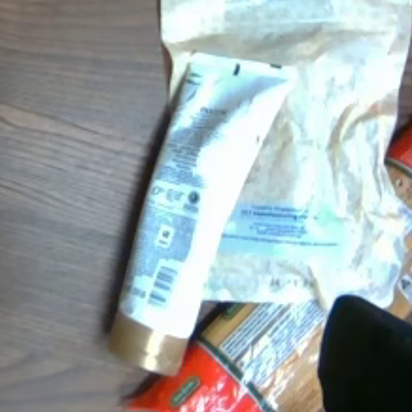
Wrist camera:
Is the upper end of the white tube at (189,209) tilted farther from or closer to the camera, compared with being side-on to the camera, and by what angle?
farther from the camera by 7 degrees
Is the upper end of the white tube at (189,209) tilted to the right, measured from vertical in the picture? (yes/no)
yes
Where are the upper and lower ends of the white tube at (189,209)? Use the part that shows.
(242,57) and (135,364)
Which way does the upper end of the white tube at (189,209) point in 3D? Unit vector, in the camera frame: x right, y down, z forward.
(0.33, -0.94, 0.12)
